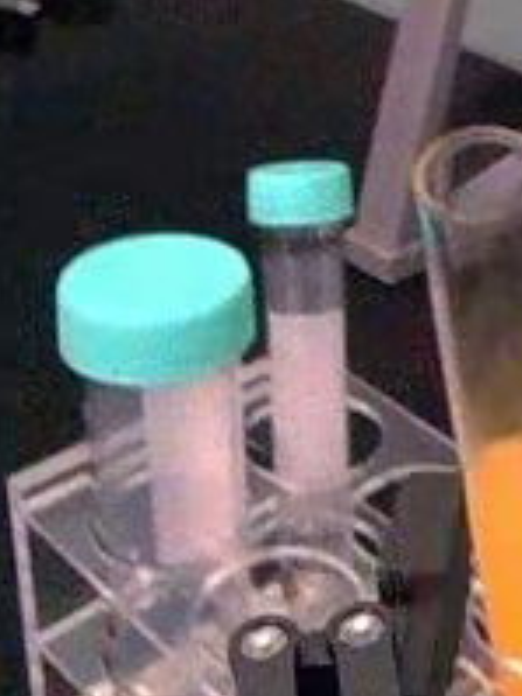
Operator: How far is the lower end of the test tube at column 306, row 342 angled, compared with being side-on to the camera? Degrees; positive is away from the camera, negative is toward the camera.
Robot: 16
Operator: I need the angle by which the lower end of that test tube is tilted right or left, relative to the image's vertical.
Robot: Right by 1 degree
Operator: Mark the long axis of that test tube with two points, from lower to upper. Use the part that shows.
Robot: column 310, row 529 and column 302, row 163
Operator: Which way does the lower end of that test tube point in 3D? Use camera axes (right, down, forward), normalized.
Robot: [0.05, 0.96, 0.27]
